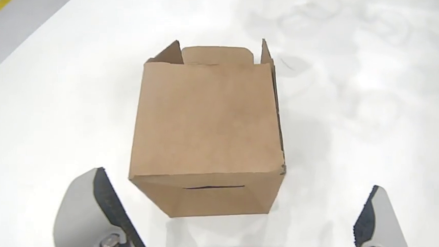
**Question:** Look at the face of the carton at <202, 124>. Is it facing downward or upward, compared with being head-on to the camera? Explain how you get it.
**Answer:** Normal (right, down, forward): [-0.07, -0.58, -0.81]
Result: up

